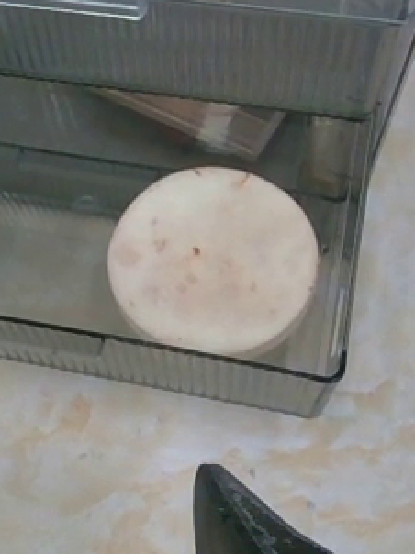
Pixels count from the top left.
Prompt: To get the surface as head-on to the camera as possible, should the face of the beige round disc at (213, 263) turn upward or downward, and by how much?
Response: turn it 26 deg down

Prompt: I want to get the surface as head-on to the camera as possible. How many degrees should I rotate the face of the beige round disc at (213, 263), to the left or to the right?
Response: turn it 1 deg right

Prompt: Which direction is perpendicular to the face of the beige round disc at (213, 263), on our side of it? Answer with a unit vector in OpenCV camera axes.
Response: x=-0.02, y=-0.42, z=-0.91

